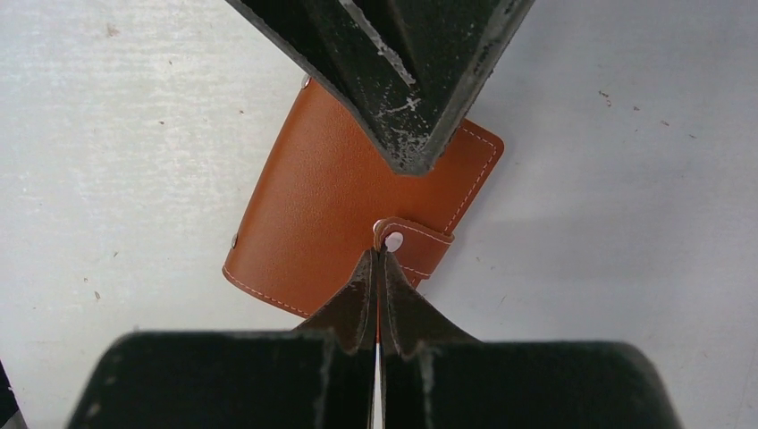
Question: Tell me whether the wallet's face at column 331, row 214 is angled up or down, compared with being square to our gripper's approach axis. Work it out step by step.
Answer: Normal (right, down, forward): (0.03, 0.33, -0.94)
Fingers: (0.00, -0.78, 0.63)
Result: up

